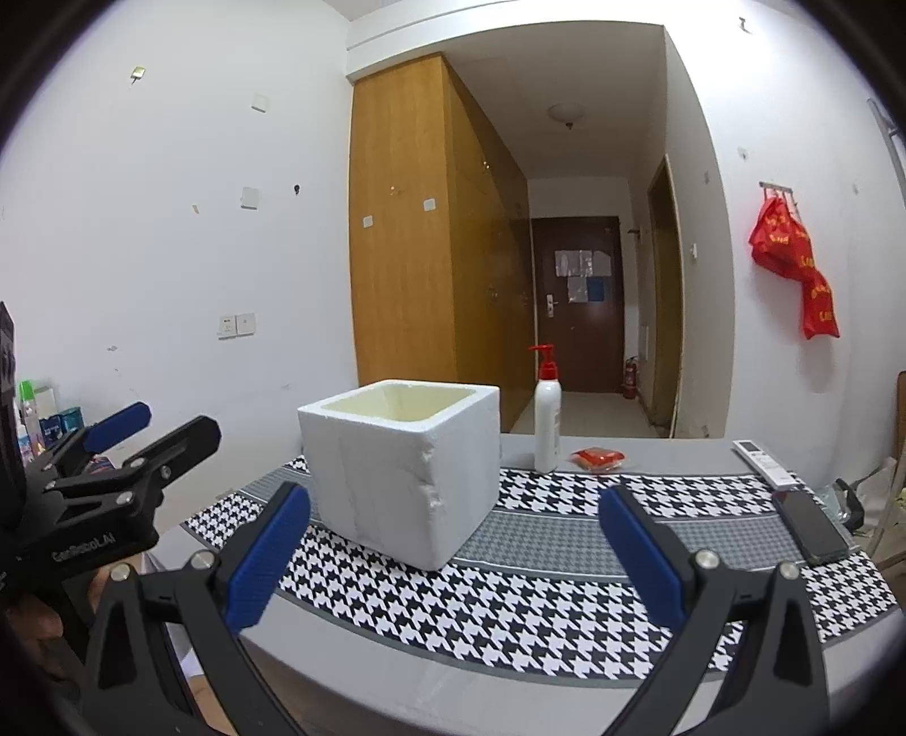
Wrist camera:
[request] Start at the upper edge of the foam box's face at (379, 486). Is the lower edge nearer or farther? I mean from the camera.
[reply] farther
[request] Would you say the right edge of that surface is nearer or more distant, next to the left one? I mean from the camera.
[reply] nearer
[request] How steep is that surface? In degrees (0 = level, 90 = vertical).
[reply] 90 degrees
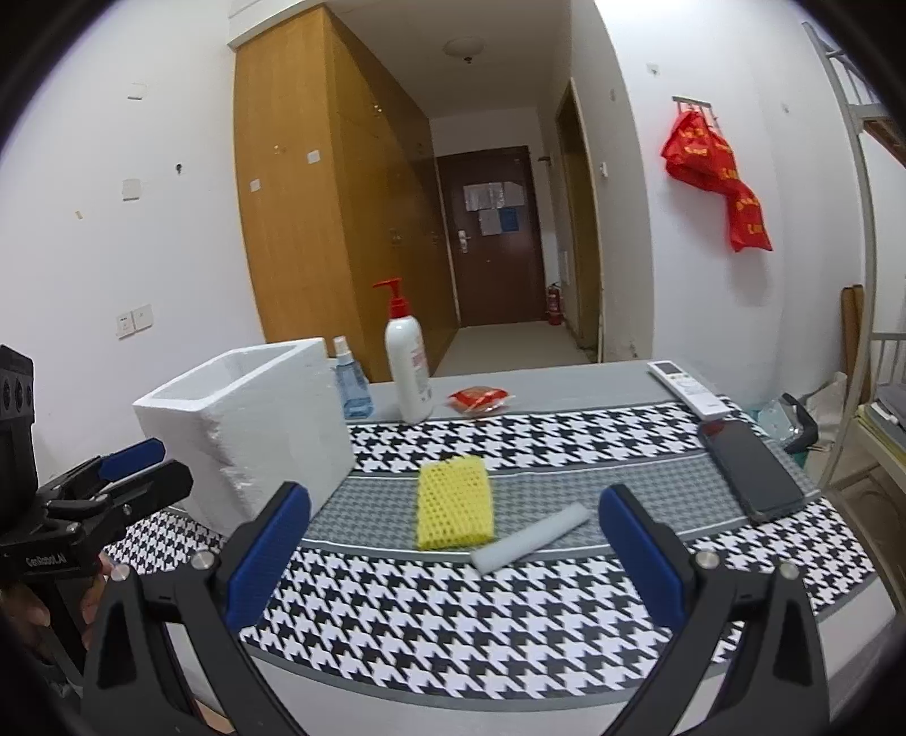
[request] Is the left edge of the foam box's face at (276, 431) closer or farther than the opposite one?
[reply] closer
